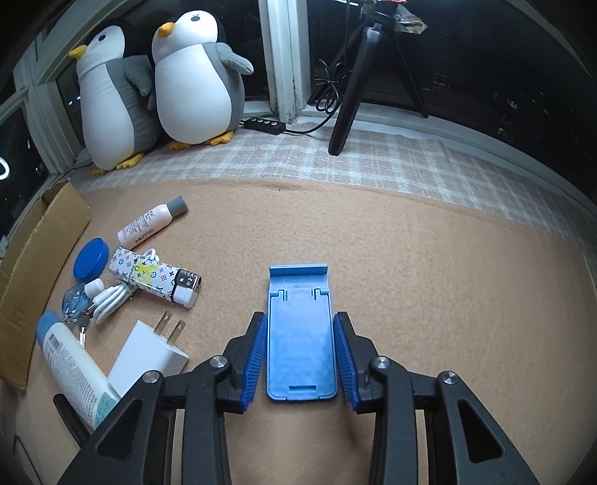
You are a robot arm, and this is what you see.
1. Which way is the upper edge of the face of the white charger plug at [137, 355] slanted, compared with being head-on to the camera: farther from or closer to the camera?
Farther from the camera.
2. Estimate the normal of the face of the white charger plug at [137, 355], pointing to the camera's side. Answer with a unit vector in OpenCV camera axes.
x=-0.07, y=-0.62, z=-0.78
